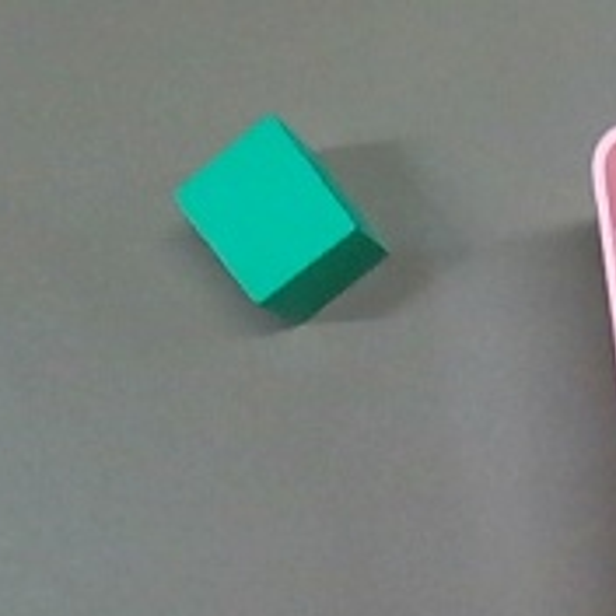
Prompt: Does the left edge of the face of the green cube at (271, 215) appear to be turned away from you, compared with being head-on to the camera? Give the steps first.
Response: Normal (right, down, forward): x=-0.30, y=-0.09, z=-0.95
Result: Yes

